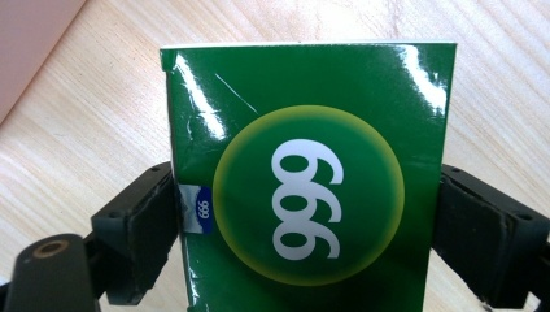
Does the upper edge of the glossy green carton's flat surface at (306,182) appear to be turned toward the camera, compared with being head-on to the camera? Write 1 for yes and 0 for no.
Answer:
1
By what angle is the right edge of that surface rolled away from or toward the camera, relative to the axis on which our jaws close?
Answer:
4 deg toward
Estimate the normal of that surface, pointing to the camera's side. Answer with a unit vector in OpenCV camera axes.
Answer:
x=-0.06, y=0.23, z=-0.97
